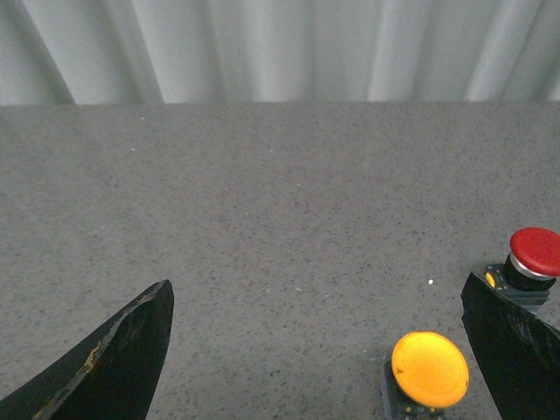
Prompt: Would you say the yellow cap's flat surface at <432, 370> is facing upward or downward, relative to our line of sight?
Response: Up

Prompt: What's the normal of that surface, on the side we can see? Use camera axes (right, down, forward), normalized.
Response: [-0.06, -0.68, -0.73]

